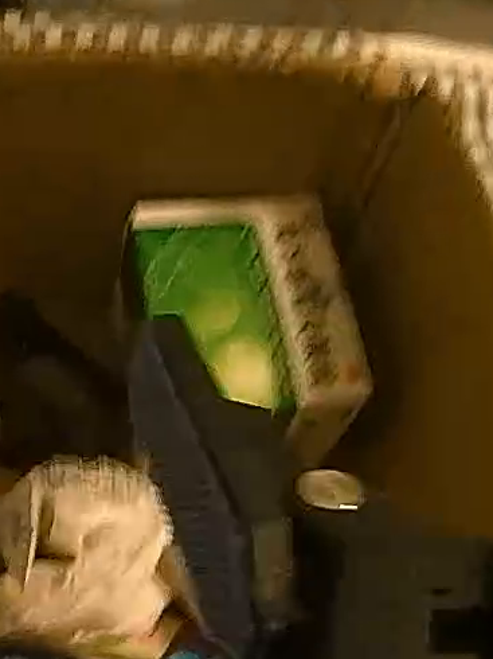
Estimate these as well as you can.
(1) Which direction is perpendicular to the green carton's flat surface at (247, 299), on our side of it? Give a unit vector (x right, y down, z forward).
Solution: x=0.22, y=-0.51, z=-0.83
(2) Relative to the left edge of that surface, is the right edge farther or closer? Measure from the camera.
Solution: Farther
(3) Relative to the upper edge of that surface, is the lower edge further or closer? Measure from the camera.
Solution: Closer
